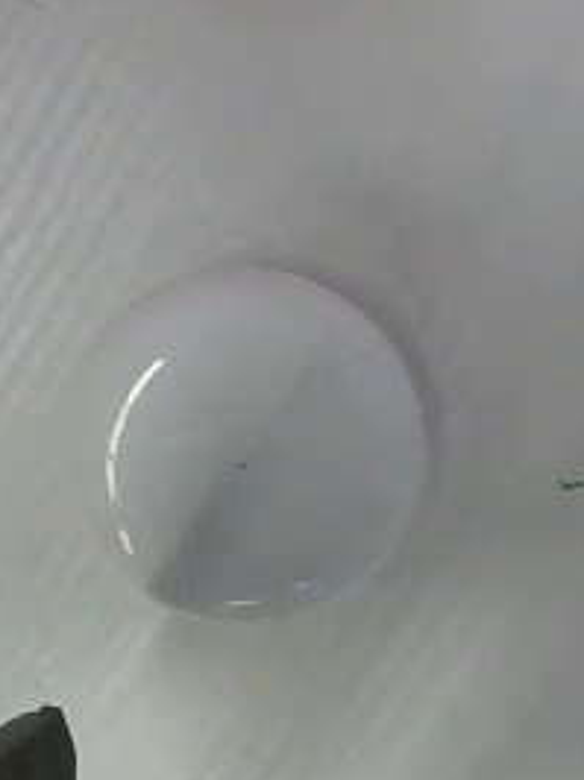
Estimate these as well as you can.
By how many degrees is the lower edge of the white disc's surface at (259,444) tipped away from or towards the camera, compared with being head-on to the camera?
9 degrees away from the camera
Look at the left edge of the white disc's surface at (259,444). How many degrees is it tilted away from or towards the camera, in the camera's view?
3 degrees away from the camera
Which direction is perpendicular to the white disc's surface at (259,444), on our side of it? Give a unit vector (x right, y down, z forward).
[-0.02, 0.12, -0.99]
